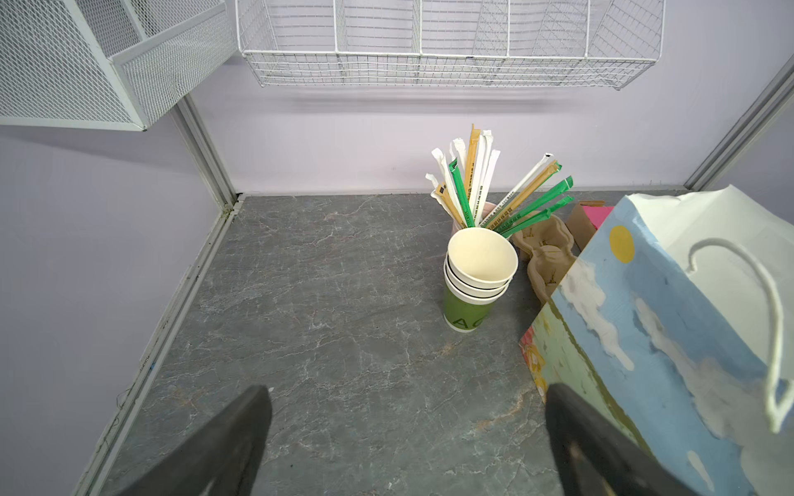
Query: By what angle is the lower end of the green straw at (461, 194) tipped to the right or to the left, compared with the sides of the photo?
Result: Right by 17 degrees
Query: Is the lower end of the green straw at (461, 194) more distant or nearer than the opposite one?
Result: More distant
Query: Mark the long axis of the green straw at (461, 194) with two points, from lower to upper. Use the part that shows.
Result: (471, 227) and (451, 160)
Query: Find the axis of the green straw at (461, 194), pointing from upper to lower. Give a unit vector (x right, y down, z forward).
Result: x=0.39, y=0.64, z=0.66
